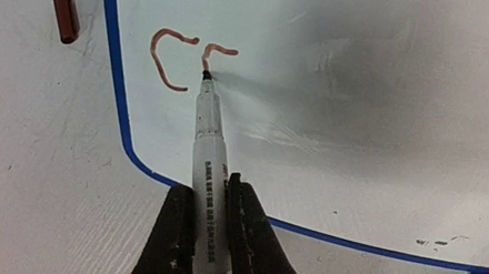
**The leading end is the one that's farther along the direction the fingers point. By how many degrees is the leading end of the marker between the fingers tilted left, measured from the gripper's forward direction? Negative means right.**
1

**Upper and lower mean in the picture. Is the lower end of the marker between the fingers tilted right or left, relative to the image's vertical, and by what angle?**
1° right

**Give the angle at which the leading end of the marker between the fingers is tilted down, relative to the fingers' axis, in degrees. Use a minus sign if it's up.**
2

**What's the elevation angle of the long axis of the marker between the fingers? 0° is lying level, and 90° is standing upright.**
34°

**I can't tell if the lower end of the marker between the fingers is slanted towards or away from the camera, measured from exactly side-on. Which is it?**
towards

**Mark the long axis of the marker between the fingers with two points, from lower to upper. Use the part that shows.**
[212, 273] and [208, 70]

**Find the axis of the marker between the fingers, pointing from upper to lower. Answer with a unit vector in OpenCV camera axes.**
x=0.09, y=0.69, z=-0.71

